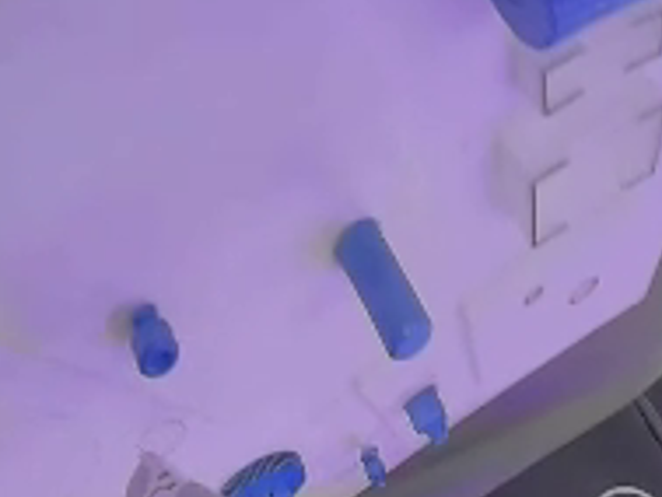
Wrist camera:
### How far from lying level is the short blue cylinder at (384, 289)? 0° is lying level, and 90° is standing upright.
89 deg

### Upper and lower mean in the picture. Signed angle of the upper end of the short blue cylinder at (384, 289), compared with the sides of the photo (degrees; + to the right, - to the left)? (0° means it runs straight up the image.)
-29

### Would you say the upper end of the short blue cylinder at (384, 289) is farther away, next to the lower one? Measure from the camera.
yep

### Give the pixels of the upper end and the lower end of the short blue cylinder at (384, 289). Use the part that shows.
(348, 226) and (418, 353)

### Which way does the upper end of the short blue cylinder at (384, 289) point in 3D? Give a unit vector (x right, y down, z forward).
x=-0.45, y=-0.66, z=0.60

